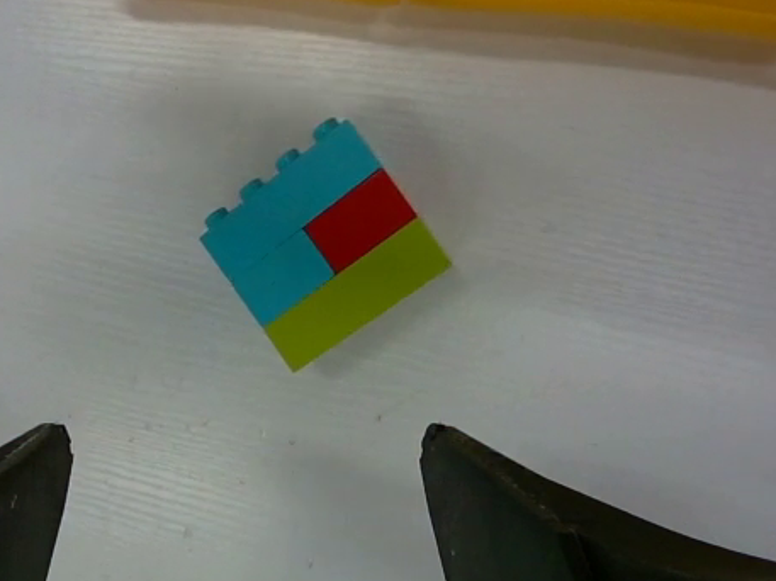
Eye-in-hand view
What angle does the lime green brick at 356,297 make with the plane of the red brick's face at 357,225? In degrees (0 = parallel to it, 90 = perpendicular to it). 0 degrees
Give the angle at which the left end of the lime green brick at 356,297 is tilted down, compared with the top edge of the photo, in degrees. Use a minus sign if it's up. 34
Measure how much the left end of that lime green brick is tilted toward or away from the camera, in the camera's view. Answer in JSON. {"direction": "away", "degrees": 9}
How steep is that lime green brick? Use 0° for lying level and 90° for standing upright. 0 degrees
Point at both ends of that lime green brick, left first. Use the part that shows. 278,349 and 438,243
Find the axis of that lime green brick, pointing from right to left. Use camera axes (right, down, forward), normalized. (-0.83, 0.55, 0.10)
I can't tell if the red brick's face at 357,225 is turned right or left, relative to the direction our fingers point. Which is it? left
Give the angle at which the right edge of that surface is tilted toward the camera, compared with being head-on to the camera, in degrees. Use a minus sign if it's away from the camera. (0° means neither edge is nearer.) 6
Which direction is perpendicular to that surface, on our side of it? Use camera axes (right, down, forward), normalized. (-0.06, 0.08, -1.00)
